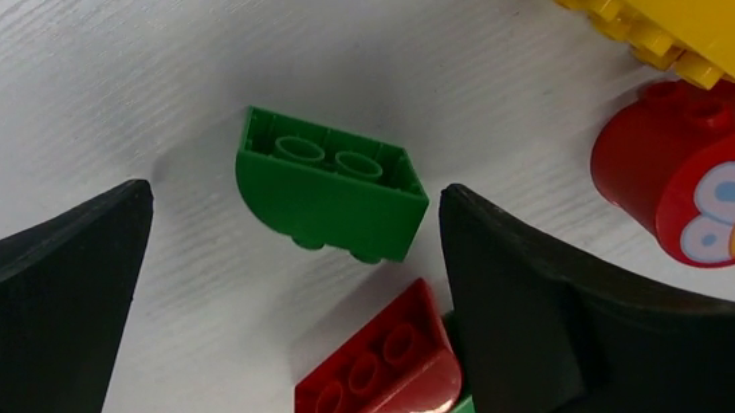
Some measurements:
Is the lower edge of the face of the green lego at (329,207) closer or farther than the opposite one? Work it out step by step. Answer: Normal (right, down, forward): (0.12, 0.50, -0.86)
Result: Farther.
